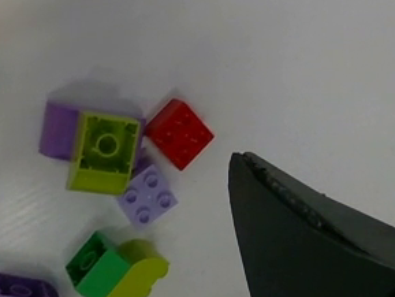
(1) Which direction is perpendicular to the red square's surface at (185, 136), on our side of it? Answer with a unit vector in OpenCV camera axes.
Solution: [0.43, 0.12, -0.89]
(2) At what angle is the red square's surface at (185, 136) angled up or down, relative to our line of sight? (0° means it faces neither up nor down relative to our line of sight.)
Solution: Down by 6°.
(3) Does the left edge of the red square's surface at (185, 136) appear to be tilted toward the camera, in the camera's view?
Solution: Yep.
